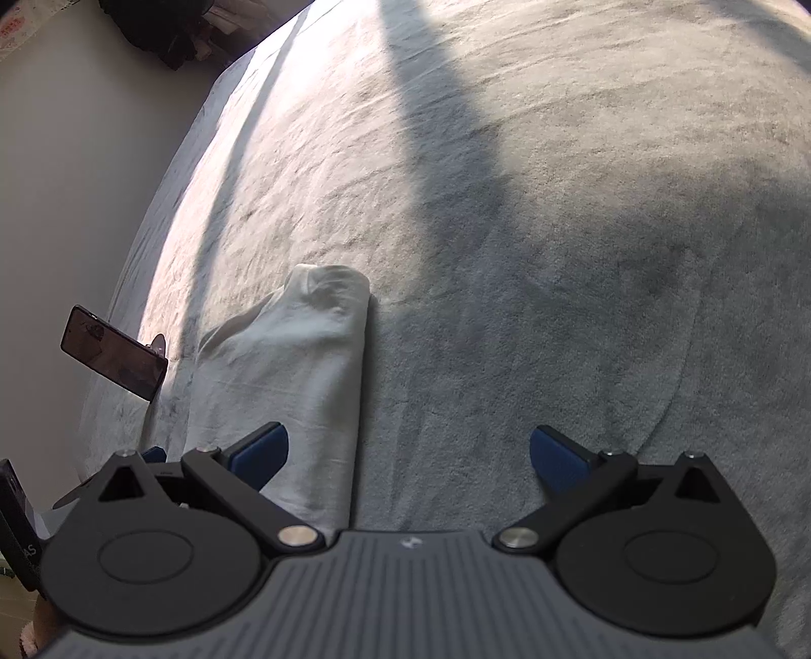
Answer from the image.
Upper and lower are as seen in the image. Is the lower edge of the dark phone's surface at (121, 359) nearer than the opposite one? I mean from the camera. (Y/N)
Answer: N
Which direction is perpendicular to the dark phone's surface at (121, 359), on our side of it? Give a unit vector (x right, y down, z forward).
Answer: [0.38, 0.38, -0.84]
